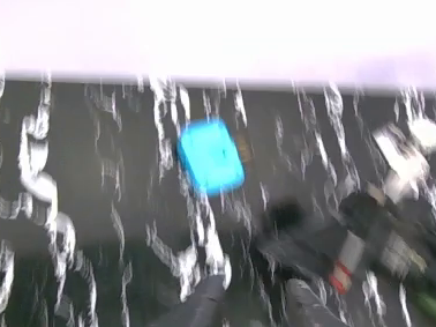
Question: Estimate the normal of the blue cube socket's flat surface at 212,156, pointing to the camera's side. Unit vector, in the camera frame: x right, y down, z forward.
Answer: x=0.34, y=-0.35, z=-0.87

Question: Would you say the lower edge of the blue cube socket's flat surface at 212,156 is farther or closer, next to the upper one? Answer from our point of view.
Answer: Closer

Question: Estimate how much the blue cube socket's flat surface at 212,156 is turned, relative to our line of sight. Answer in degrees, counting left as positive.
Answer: -21

